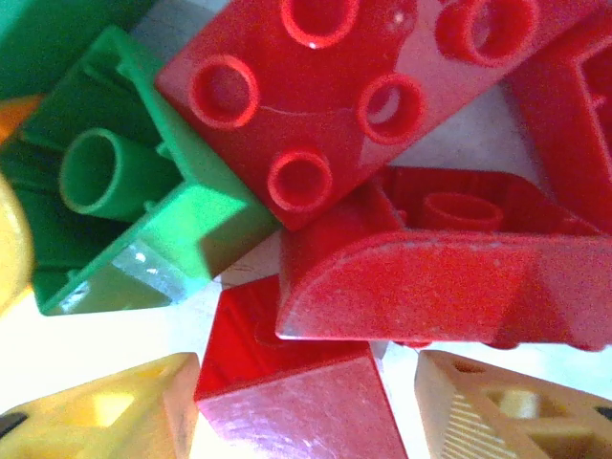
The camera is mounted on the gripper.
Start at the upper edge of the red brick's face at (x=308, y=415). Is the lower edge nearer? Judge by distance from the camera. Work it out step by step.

Normal (right, down, forward): (0.03, 0.49, -0.87)
Result: no

